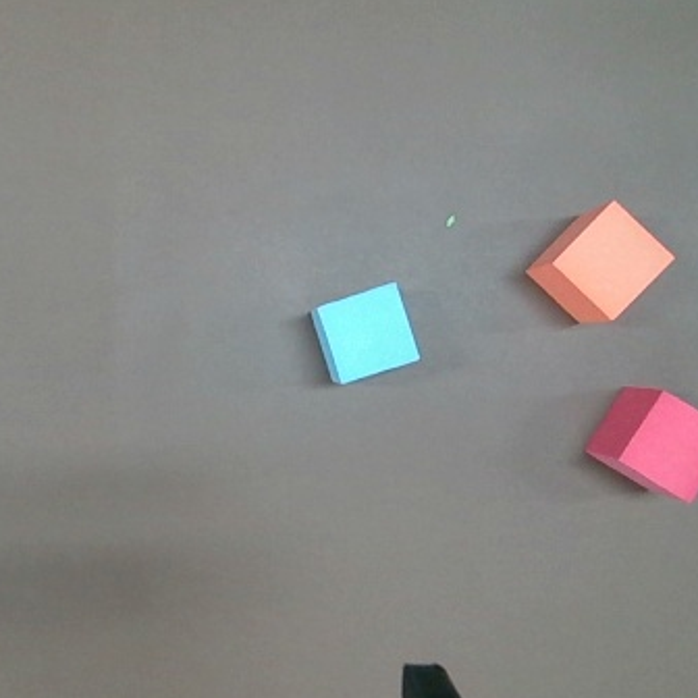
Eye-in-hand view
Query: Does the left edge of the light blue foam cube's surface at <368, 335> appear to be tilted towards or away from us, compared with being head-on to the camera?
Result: towards
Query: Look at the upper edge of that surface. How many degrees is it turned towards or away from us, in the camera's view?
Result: away by 3 deg
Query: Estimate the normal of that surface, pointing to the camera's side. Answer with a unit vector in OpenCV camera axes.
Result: [0.12, -0.03, -0.99]
